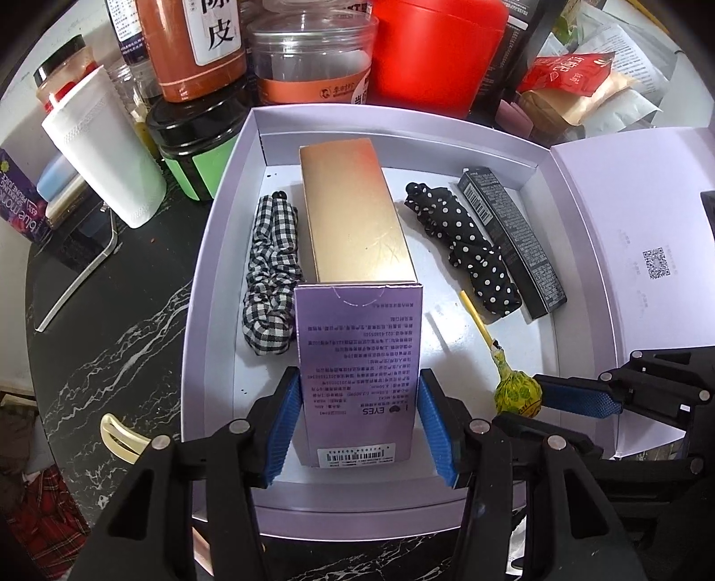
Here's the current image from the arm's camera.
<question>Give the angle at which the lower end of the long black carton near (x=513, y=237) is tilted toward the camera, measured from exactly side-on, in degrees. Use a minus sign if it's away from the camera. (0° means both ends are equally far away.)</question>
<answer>12</answer>
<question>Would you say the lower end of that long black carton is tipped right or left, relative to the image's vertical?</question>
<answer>Right.</answer>
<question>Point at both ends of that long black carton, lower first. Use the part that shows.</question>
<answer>(x=550, y=312) and (x=468, y=167)</answer>
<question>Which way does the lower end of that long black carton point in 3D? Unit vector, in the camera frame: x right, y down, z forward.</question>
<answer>(0.37, 0.89, -0.27)</answer>
